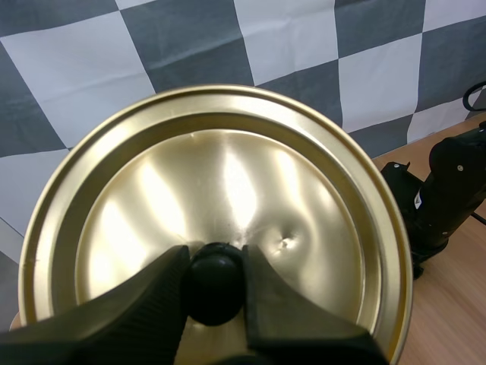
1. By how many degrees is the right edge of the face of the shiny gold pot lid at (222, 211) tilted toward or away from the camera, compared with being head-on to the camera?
Toward the camera by 4°.
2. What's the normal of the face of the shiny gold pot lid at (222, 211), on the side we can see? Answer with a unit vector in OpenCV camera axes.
[-0.01, -0.13, -0.99]
